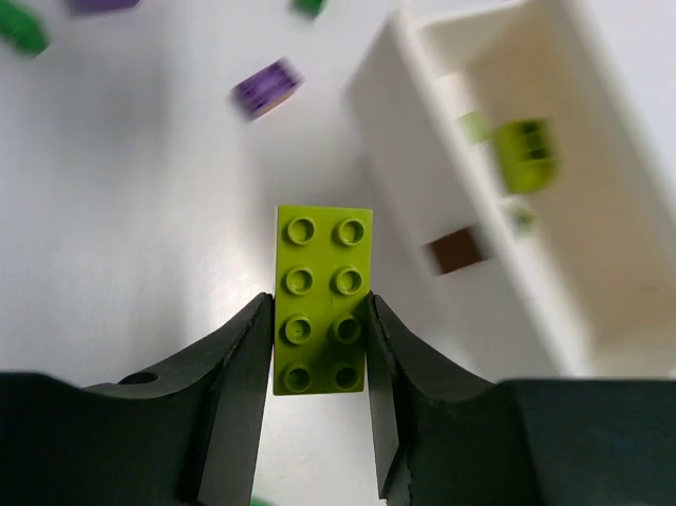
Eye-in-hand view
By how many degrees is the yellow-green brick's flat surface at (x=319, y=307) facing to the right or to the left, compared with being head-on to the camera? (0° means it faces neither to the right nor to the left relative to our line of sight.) Right by 11 degrees.
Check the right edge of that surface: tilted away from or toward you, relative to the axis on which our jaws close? Away.
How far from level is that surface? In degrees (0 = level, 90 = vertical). 16 degrees.
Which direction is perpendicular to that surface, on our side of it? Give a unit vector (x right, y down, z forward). [0.23, 0.02, -0.97]
